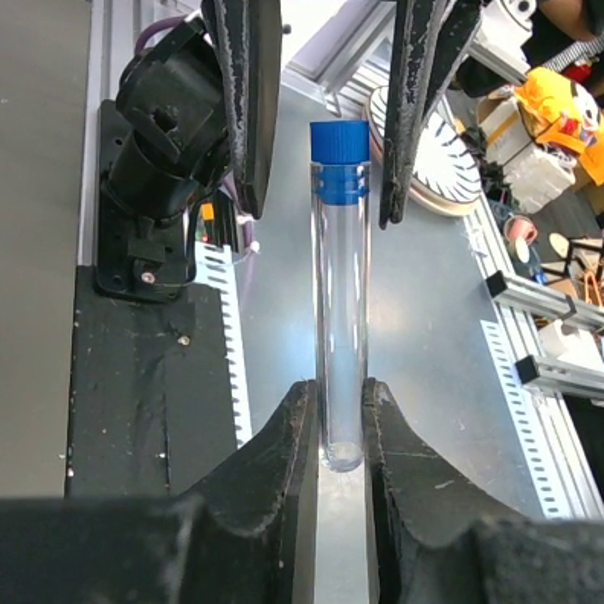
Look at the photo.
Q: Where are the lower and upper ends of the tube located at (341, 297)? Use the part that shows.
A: (344, 470) and (337, 121)
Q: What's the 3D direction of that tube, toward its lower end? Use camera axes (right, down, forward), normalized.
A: [0.04, 0.95, 0.30]
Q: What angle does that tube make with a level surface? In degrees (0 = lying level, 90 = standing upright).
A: 41 degrees
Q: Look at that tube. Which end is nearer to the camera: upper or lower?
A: the upper end
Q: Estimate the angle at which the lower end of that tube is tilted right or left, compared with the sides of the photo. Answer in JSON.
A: {"direction": "right", "degrees": 1}
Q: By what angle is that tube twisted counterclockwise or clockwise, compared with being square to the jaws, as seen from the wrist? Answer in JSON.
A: {"direction": "counterclockwise", "degrees": 1}
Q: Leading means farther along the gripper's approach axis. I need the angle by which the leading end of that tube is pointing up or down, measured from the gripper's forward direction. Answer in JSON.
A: {"direction": "up", "degrees": 60}
